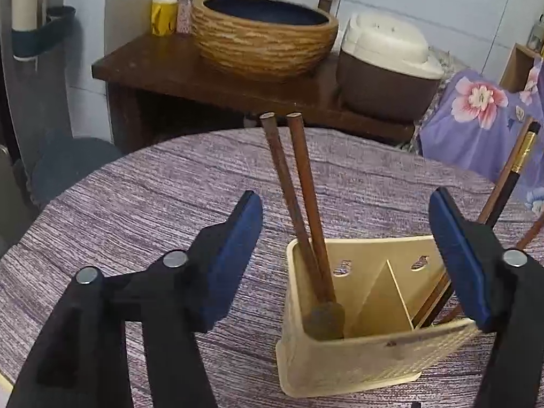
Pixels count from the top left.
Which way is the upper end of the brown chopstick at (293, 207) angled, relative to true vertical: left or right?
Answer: left
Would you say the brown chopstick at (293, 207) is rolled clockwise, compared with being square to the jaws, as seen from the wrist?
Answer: nope
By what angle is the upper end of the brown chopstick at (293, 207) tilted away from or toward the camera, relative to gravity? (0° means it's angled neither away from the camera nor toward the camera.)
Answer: 10 degrees away
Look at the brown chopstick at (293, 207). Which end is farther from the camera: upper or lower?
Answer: lower
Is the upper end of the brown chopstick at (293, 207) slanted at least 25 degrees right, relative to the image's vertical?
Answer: nope
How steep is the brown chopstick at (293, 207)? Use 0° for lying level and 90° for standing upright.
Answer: 65 degrees
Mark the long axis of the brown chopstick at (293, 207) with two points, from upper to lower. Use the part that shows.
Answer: (268, 112) and (323, 300)
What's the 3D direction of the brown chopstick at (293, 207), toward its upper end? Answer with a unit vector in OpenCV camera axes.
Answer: [-0.26, -0.84, -0.48]
